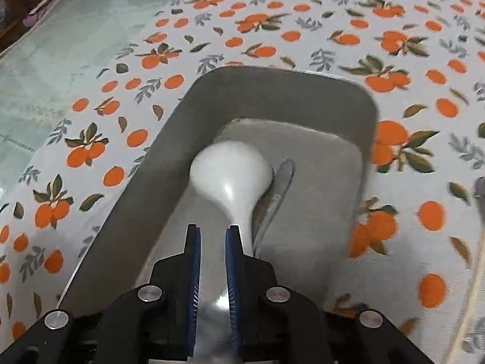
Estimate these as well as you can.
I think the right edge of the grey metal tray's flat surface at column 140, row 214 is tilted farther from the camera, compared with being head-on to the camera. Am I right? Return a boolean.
true
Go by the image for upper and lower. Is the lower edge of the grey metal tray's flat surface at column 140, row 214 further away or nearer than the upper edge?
further away
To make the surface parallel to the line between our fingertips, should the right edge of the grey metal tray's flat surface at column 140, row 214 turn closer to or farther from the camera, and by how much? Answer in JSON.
{"turn": "closer", "degrees": 58}
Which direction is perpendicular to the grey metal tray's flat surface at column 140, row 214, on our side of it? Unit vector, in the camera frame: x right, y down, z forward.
(0.90, 0.23, -0.38)
